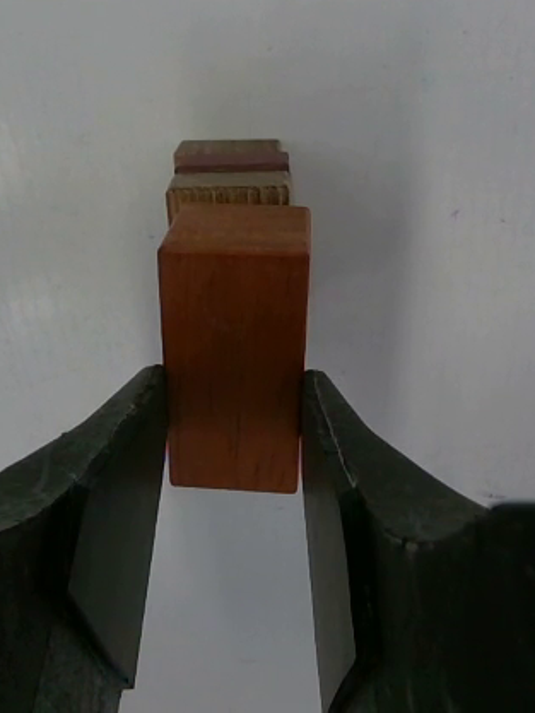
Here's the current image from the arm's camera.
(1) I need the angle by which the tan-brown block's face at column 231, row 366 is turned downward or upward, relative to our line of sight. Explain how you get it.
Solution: Normal (right, down, forward): [-0.03, 0.48, -0.87]
Result: 30 degrees down
